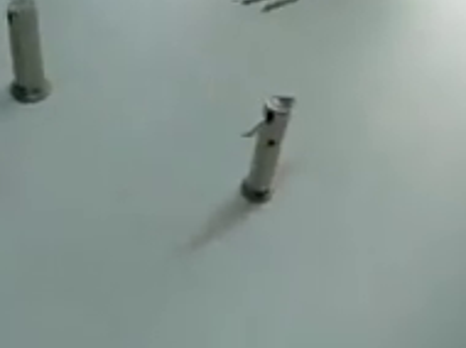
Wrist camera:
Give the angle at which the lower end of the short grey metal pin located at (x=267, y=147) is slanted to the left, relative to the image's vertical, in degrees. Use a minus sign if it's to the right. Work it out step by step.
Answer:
Ends: lower (x=254, y=201); upper (x=281, y=94)
Result: 14
